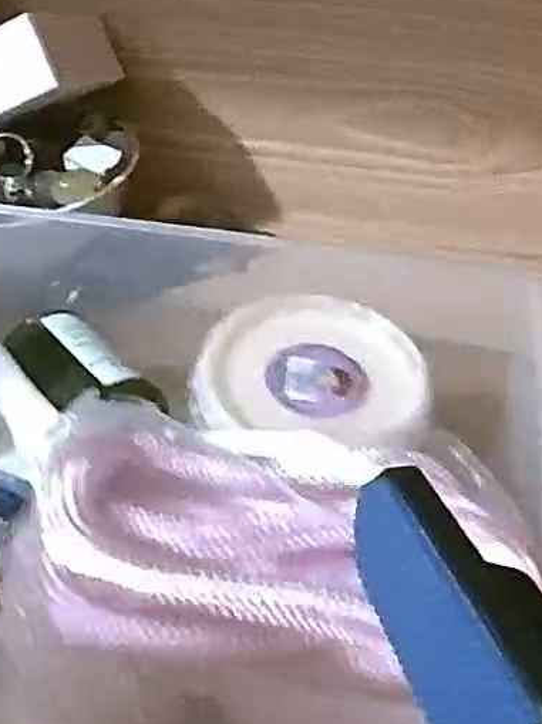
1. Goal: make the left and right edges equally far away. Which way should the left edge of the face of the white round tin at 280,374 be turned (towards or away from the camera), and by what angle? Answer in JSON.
{"turn": "away", "degrees": 6}
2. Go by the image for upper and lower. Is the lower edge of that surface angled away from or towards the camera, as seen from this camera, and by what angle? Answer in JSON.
{"direction": "towards", "degrees": 42}
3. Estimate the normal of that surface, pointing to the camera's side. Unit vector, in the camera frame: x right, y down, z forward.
x=0.07, y=-0.68, z=-0.73
